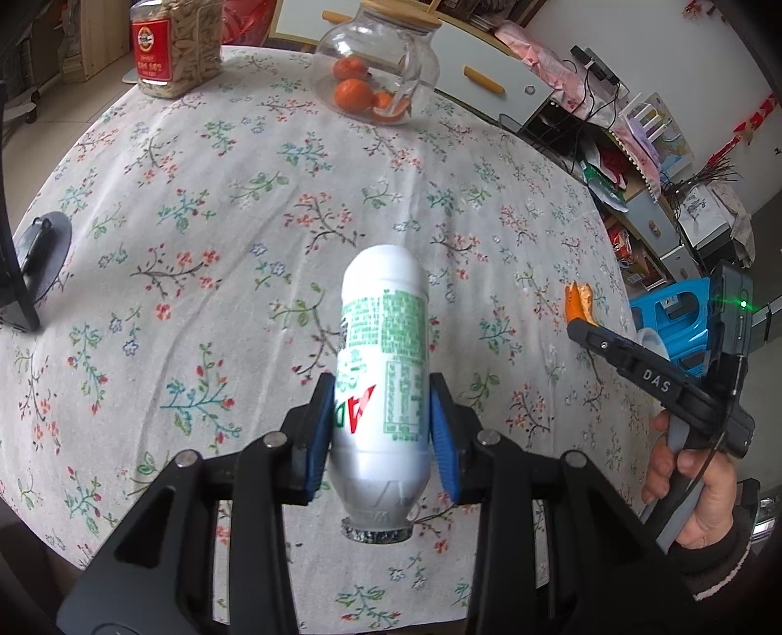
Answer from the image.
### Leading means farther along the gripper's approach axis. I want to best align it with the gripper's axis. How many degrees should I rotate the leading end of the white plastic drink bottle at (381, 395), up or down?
turn it down by 48°

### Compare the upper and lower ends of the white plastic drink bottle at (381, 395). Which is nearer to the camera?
the lower end

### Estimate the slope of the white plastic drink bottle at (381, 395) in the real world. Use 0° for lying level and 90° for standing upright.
2°

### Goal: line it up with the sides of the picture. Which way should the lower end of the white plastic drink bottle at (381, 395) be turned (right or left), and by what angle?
turn it right by 1°

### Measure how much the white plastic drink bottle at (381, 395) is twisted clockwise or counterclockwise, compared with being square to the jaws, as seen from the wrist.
clockwise by 2°

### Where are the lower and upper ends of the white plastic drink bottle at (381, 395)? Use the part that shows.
(377, 543) and (384, 244)

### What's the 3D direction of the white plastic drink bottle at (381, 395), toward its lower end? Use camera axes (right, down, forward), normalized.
x=-0.01, y=0.91, z=-0.41

